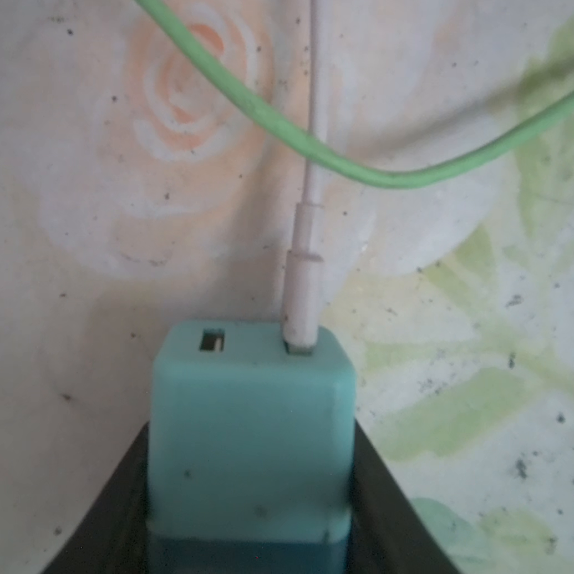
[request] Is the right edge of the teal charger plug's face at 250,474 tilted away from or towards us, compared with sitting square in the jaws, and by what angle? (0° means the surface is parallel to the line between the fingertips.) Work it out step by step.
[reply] Normal (right, down, forward): x=0.11, y=0.21, z=-0.97
Line between the fingertips: x=0.99, y=-0.01, z=0.11
Result: 0 degrees
